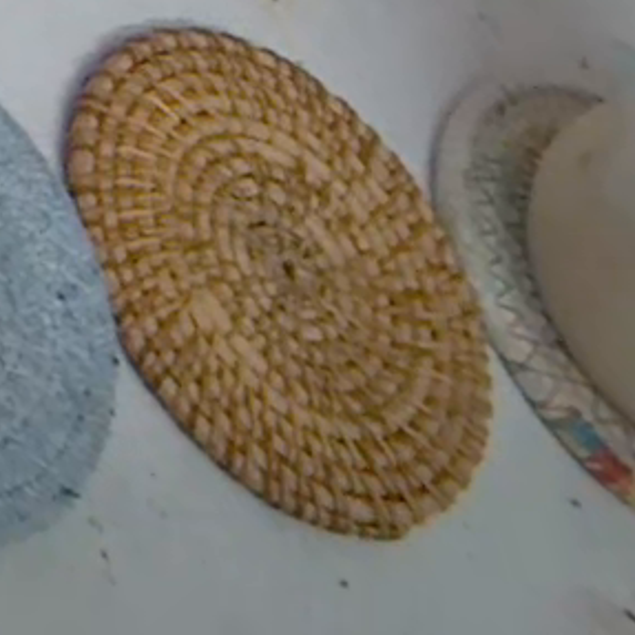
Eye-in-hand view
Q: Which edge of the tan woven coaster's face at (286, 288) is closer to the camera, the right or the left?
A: the left edge
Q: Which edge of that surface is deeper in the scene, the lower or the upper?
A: the upper edge
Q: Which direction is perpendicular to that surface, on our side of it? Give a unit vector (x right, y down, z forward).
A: (0.73, -0.26, -0.63)
